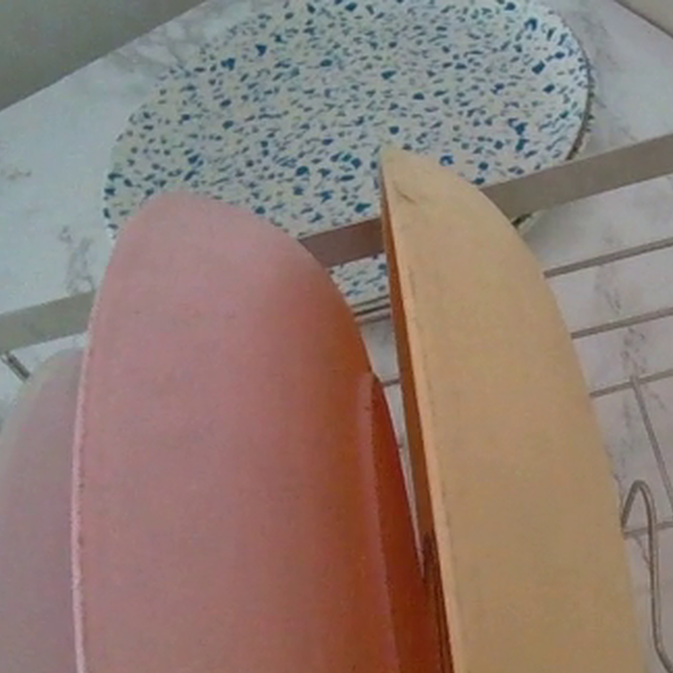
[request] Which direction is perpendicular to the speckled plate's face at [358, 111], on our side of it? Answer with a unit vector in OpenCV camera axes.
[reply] [-0.38, -0.61, -0.70]
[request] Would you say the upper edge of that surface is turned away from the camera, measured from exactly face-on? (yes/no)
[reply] yes
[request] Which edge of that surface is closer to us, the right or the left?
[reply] the right edge
